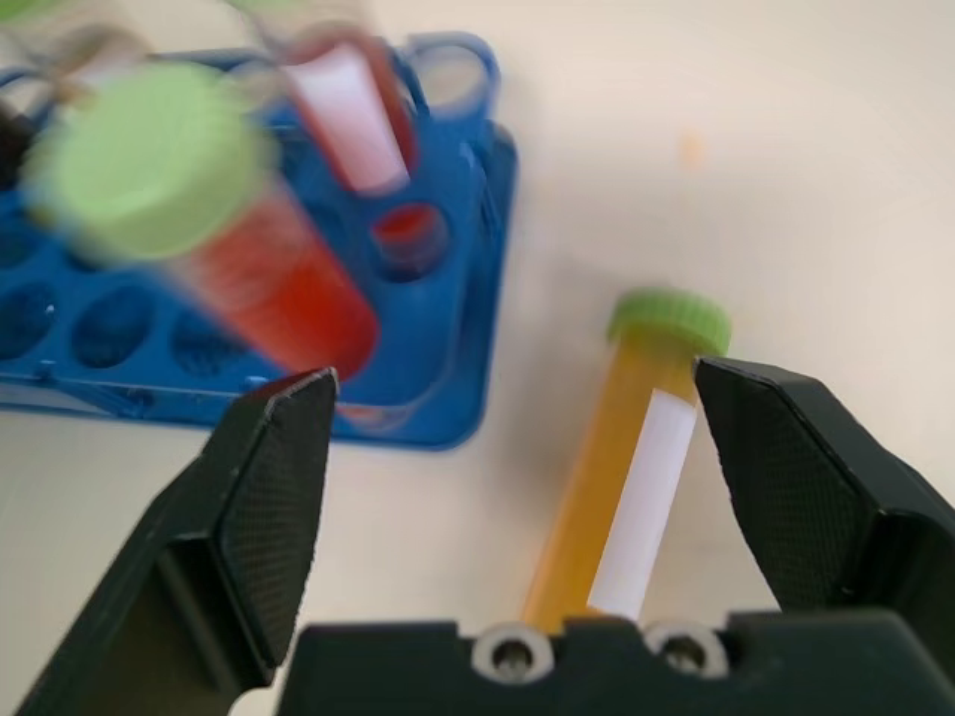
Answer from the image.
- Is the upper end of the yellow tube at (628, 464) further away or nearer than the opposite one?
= Further away.
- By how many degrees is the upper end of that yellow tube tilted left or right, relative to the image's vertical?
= 17 deg right.
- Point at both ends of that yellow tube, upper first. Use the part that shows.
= (678, 292) and (573, 645)
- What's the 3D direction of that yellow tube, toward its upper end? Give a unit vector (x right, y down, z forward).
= [0.34, -0.91, 0.24]
